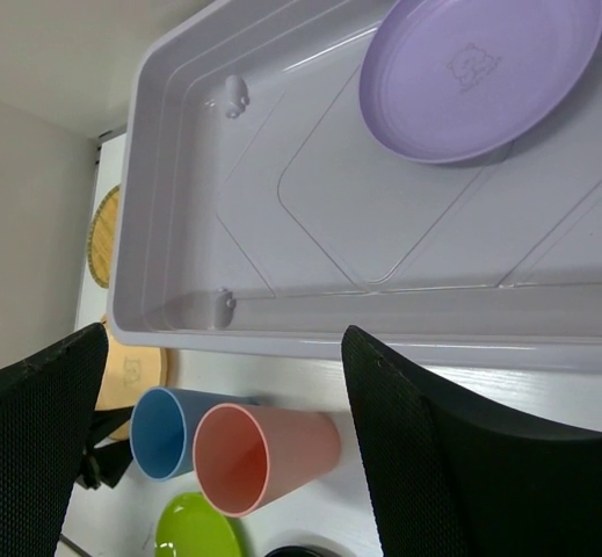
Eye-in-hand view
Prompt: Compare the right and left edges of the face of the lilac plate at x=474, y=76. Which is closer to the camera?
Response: Right

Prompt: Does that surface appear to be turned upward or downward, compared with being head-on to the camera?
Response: Up

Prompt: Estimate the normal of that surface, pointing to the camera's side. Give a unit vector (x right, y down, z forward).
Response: [-0.57, -0.15, -0.81]

